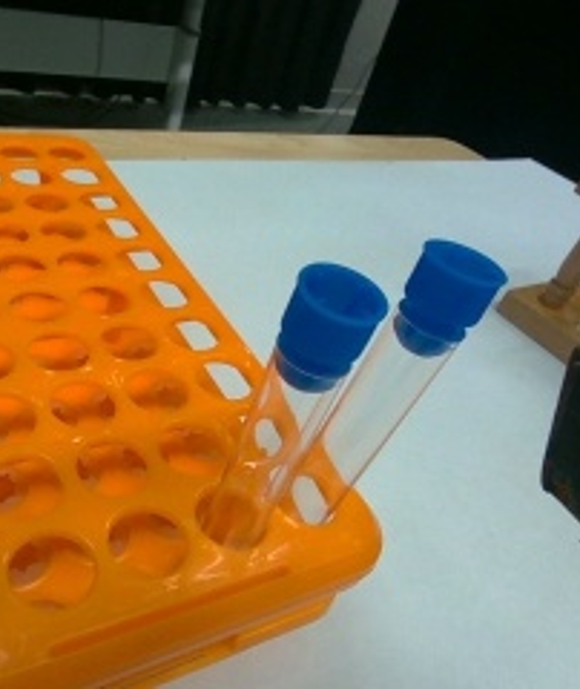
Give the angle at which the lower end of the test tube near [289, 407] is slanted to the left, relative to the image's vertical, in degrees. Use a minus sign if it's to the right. 25
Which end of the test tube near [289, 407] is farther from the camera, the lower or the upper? Lower
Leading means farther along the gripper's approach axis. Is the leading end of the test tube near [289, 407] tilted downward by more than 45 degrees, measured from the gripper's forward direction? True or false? True
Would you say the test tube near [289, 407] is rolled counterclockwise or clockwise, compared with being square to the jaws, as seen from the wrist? CW
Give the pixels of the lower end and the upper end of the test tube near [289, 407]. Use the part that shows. [224, 545] and [352, 269]
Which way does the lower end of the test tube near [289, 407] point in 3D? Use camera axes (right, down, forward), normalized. x=-0.30, y=0.73, z=0.62
